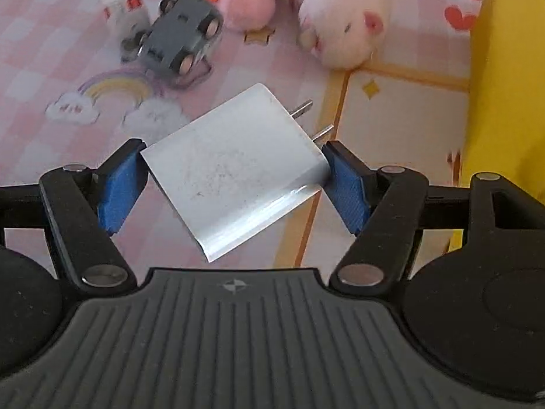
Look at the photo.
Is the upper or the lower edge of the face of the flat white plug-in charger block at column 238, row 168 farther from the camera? upper
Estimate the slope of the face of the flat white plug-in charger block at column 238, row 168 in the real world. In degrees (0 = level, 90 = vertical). 11°
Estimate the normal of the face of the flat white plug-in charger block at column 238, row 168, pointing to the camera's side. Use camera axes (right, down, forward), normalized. (0.06, -0.24, -0.97)
